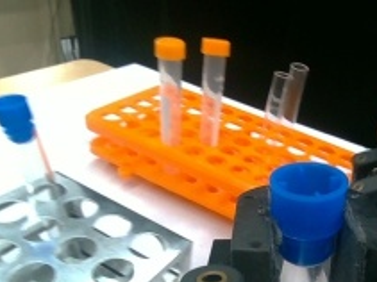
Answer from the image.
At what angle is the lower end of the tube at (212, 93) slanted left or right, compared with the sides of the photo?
4 degrees left

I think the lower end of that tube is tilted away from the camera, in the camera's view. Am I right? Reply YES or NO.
YES

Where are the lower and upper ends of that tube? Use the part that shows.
(208, 144) and (216, 39)

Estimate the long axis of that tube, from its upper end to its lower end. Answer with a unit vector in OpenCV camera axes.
(-0.06, 0.96, 0.29)

